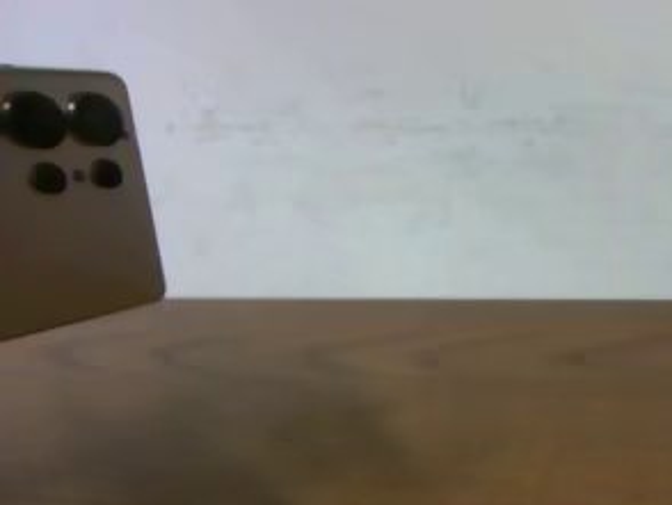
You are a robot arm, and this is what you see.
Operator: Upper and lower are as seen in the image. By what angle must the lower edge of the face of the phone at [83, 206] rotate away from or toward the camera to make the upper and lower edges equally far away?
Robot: turn it toward the camera by 2°
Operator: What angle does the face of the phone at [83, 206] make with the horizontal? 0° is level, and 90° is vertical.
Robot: 90°
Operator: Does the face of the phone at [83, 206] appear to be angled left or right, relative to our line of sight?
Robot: right
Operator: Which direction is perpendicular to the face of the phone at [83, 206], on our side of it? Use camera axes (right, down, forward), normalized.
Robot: (0.68, 0.07, -0.73)
